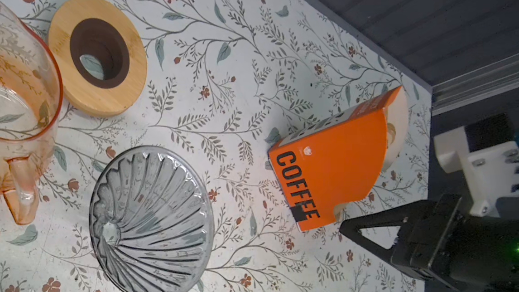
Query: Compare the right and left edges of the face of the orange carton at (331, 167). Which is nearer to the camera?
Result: right
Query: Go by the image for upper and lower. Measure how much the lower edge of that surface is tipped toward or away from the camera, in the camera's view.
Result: 20 deg away
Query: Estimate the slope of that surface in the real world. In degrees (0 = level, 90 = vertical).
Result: 88 deg
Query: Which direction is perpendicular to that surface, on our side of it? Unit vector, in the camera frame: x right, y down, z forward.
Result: (-0.49, 0.27, -0.83)
